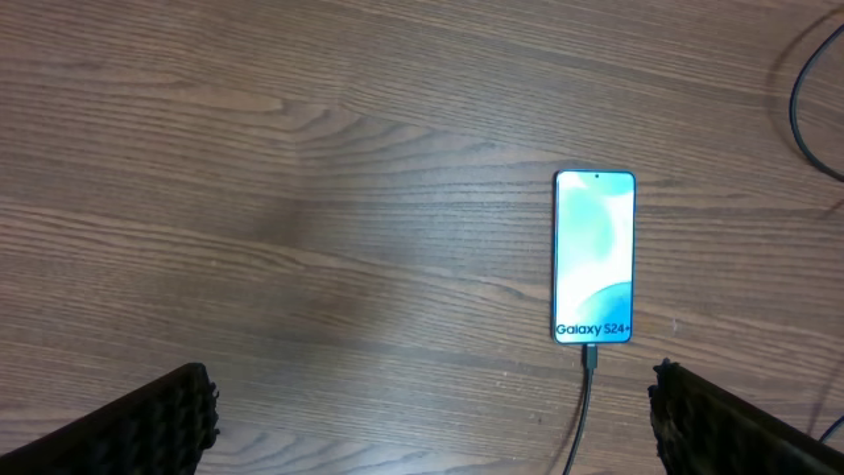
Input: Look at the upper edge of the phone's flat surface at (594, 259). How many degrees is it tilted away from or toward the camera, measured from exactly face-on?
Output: 5 degrees toward the camera
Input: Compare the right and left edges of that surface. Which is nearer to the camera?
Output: The left edge
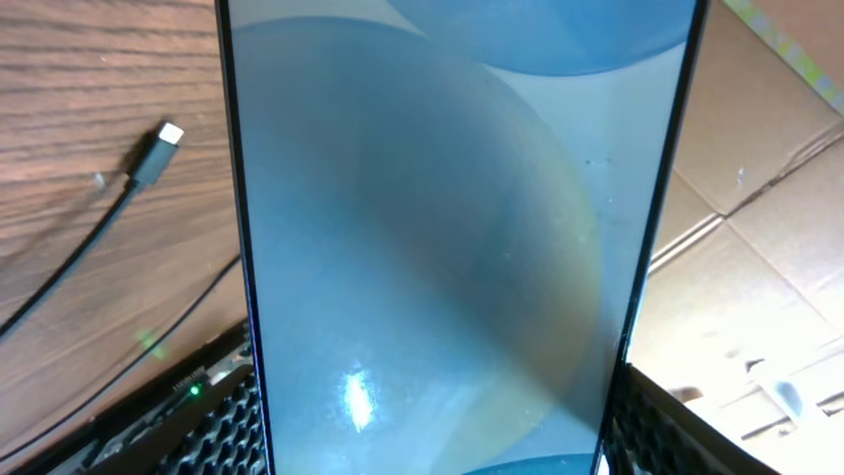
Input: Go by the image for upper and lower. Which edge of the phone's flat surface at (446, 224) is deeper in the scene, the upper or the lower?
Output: The lower edge
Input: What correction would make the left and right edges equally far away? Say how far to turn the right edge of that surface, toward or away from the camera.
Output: Turn it 3 degrees toward the camera
